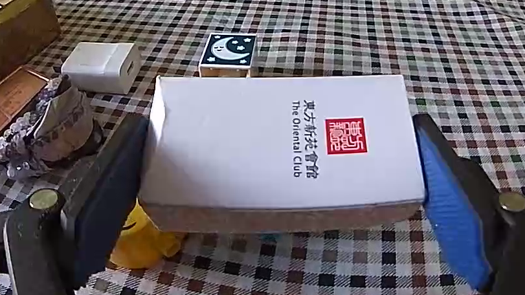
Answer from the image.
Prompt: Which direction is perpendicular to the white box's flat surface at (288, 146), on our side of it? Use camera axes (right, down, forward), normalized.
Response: x=-0.04, y=-0.39, z=-0.92

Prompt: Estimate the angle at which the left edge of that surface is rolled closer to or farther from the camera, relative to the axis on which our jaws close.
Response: 1° farther from the camera

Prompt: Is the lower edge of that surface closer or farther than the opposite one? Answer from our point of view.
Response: closer

